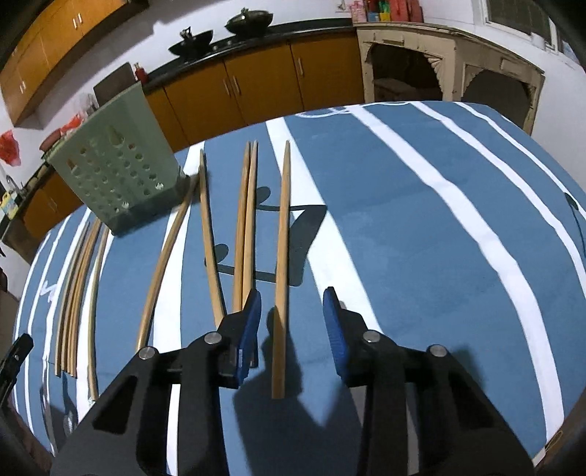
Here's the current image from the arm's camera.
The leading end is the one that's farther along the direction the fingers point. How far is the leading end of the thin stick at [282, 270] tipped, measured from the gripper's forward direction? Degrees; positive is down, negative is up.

-36

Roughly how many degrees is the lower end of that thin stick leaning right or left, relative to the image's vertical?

2° left

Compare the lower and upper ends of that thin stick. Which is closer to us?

lower

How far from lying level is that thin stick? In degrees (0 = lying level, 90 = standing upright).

1°

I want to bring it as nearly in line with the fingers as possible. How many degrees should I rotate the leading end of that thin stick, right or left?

turn it 1° left

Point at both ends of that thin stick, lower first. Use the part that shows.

[278, 398] and [288, 141]

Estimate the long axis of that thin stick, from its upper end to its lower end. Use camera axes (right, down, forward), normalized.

(-0.01, 0.78, -0.63)

